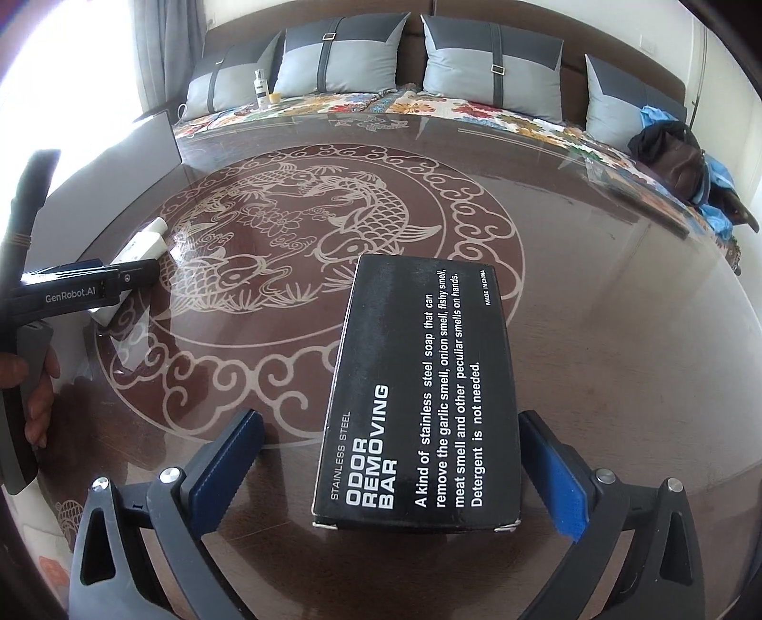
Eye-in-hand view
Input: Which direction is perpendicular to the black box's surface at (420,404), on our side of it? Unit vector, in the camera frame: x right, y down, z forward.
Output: (0.01, -0.67, -0.74)
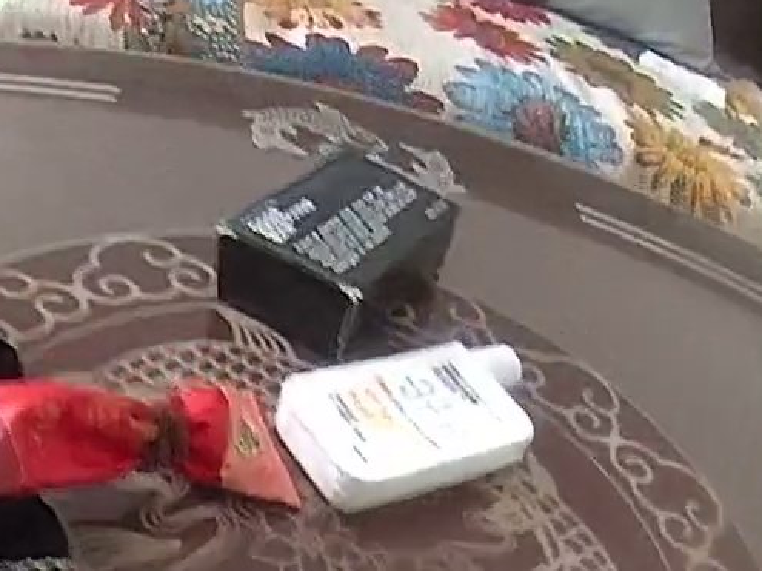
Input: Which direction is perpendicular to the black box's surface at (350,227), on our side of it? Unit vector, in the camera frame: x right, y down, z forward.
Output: (0.26, -0.80, -0.54)
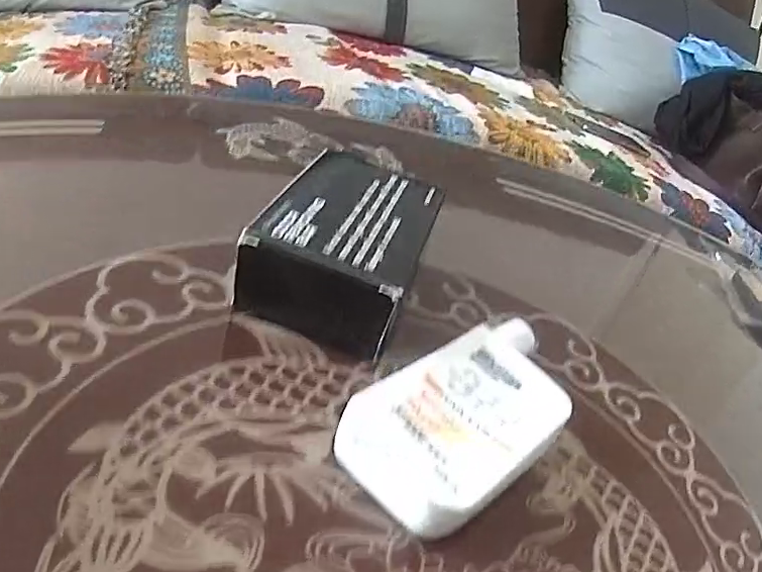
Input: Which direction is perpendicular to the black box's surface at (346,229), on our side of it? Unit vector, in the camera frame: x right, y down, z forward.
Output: (0.30, -0.79, -0.54)
